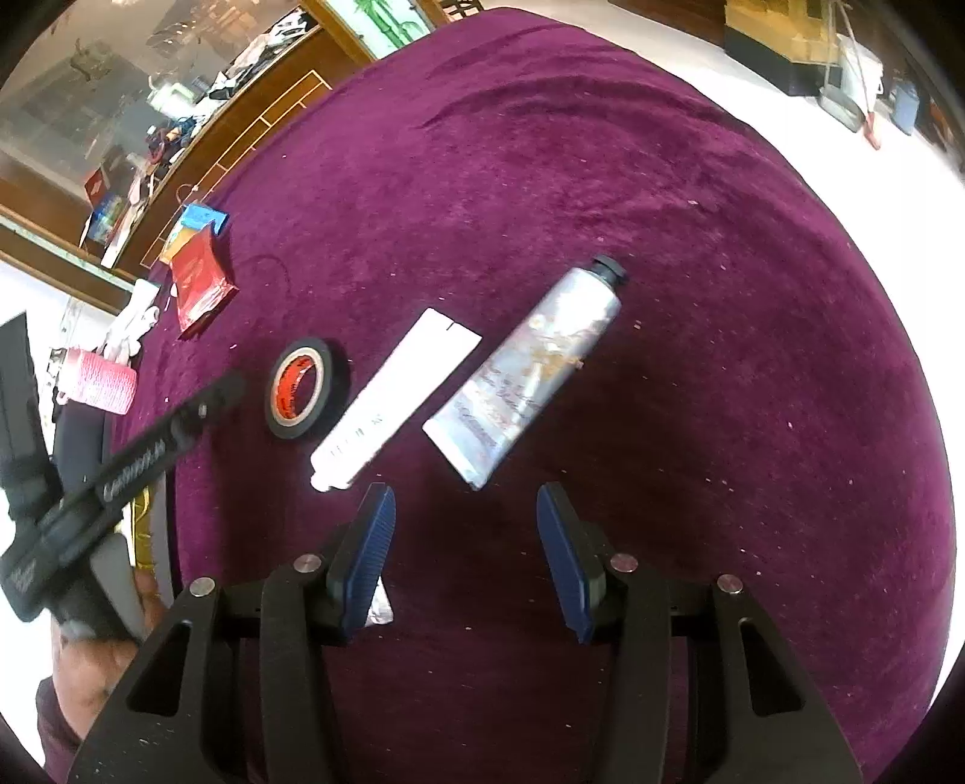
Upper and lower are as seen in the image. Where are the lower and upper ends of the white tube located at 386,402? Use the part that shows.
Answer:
315,488 and 460,318
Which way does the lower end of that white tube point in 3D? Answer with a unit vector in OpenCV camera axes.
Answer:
x=-0.65, y=0.75, z=-0.08
